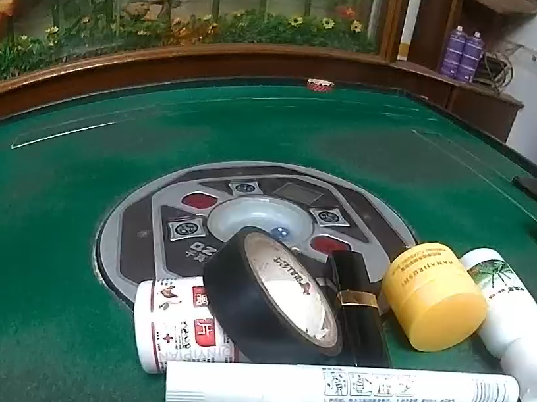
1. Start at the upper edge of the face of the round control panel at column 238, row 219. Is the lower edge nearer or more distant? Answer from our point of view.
nearer
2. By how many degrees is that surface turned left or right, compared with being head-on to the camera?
right by 3 degrees
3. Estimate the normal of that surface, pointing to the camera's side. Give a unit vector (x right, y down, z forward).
x=0.08, y=-0.88, z=-0.47
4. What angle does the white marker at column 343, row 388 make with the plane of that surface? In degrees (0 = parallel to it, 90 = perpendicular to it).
10 degrees
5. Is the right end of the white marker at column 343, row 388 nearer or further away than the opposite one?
further away
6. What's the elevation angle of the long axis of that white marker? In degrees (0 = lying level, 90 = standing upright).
9 degrees
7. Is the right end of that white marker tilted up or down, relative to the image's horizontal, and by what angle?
down by 1 degree
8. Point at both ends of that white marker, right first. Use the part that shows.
column 520, row 392 and column 165, row 384
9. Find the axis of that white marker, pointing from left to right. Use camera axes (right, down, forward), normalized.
x=0.96, y=0.15, z=0.23
